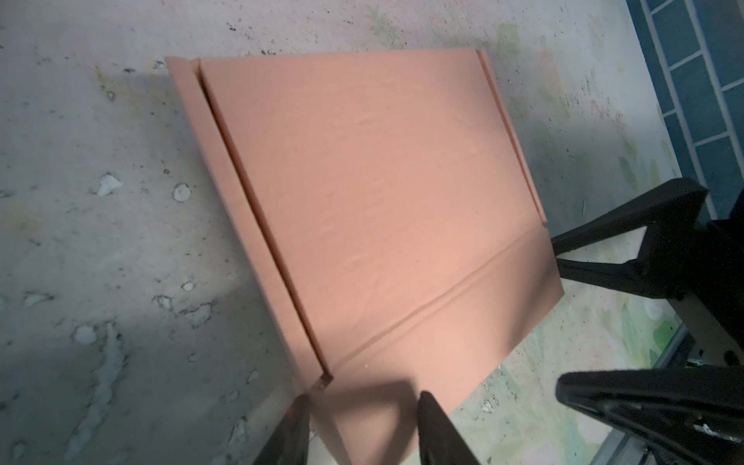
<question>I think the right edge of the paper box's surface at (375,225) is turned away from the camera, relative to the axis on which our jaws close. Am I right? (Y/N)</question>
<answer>Y</answer>
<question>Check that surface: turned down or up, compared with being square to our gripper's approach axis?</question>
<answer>up</answer>
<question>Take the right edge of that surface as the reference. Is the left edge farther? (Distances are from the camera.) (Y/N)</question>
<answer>N</answer>
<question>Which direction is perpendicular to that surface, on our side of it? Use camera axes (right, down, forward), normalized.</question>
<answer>(0.49, -0.24, -0.84)</answer>
